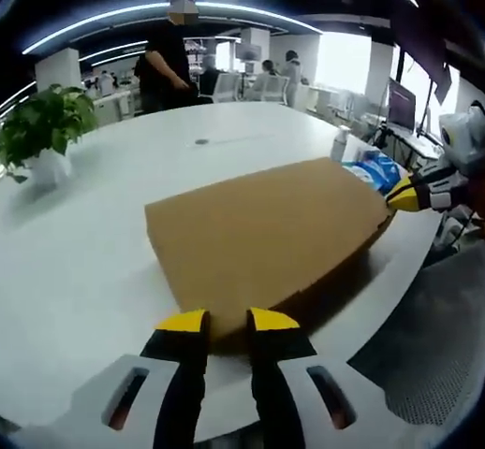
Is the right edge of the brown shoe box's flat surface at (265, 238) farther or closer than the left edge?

farther

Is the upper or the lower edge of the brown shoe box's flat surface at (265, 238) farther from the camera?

upper

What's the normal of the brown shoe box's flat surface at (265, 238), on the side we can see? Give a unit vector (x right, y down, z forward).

[0.08, -0.71, -0.70]

